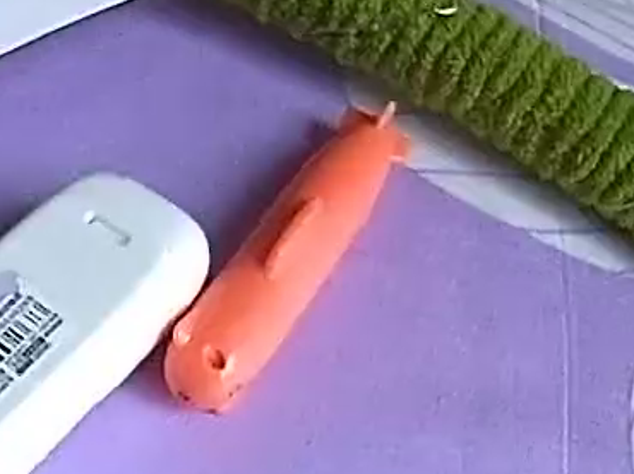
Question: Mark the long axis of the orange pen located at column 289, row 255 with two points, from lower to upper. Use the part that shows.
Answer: column 182, row 401 and column 394, row 109

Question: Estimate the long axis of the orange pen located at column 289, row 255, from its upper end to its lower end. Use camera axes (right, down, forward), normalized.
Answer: (-0.46, 0.63, -0.63)

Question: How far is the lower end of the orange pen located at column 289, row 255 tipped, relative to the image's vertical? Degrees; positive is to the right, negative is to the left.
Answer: -36

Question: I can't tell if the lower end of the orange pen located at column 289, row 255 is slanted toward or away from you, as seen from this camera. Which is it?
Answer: toward

